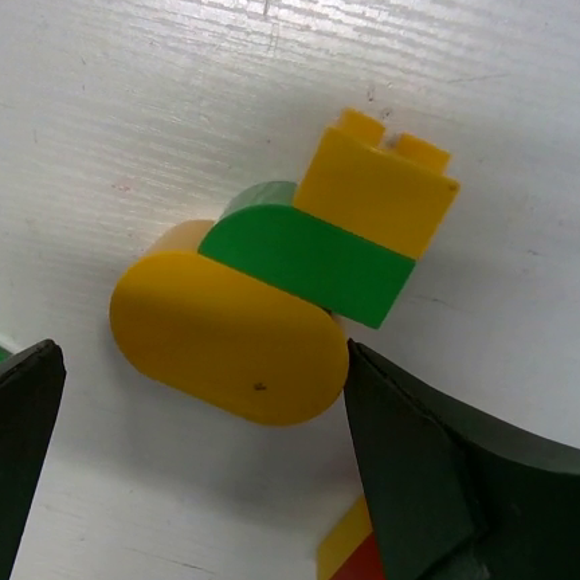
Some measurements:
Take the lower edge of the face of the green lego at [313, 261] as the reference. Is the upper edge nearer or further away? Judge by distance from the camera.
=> nearer
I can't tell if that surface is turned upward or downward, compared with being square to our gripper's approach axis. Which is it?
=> up
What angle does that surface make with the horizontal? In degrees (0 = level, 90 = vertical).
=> 1 degree
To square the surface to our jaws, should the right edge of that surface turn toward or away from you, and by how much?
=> turn it away from me by 8 degrees
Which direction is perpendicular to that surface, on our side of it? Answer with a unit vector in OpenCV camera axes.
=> x=-0.03, y=0.34, z=-0.94
